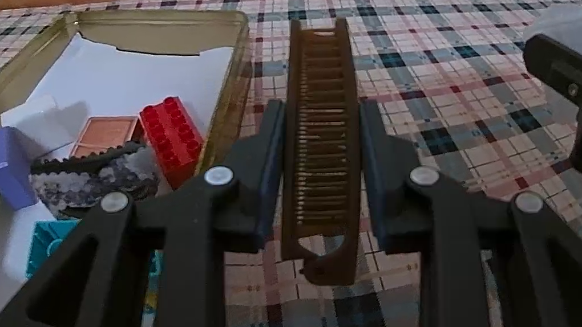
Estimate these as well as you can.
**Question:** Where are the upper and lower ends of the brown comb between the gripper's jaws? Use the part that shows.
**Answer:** [319, 18] and [323, 285]

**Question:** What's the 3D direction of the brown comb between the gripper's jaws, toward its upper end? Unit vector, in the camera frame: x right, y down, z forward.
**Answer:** x=0.04, y=-0.92, z=0.38

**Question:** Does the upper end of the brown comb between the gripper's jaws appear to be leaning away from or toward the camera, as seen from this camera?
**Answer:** Away

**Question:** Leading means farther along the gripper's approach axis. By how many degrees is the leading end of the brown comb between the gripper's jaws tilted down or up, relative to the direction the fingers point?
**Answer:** 29 degrees up

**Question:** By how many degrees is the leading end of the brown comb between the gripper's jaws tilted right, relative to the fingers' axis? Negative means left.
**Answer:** 0

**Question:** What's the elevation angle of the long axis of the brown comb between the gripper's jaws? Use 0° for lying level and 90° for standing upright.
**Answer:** 18 degrees

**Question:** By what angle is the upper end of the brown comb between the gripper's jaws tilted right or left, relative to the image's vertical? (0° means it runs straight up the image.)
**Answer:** 1 degree left

